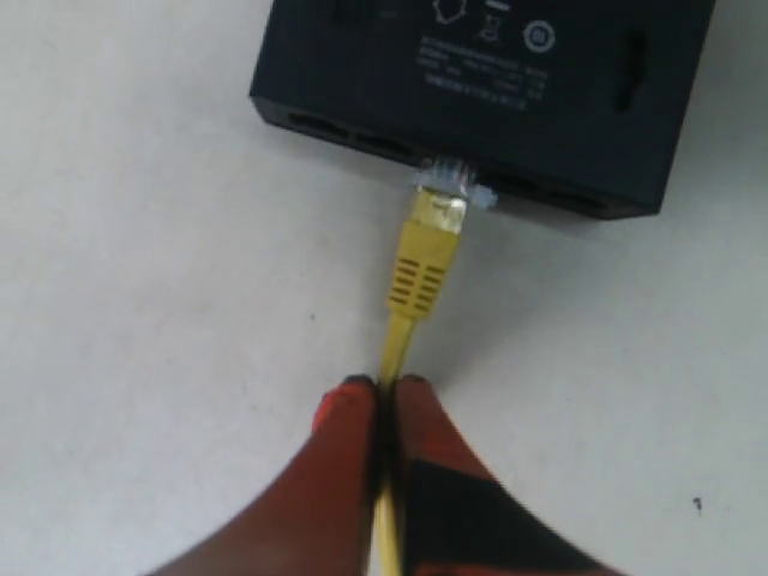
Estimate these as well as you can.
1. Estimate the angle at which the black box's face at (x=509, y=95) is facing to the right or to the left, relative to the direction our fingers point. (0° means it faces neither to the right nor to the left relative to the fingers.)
Right by 2 deg.
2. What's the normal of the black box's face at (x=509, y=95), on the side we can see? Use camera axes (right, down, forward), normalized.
x=0.03, y=0.08, z=-1.00
